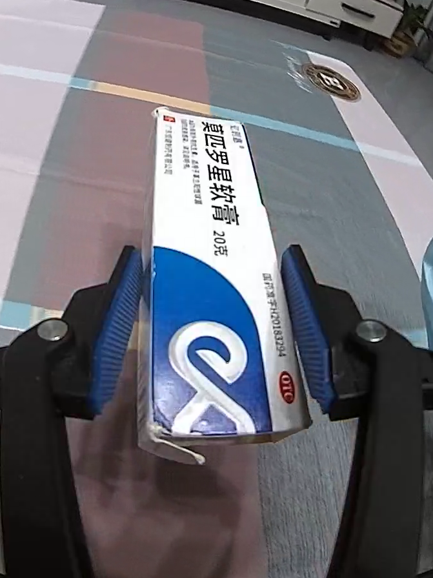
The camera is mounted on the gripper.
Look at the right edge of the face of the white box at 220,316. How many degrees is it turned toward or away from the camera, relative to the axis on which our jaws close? 15° away from the camera
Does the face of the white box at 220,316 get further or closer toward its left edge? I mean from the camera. Closer
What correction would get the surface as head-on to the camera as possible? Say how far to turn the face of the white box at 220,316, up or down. Turn it 28° down
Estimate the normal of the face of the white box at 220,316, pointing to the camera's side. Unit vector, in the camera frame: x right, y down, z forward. [0.28, -0.50, -0.82]
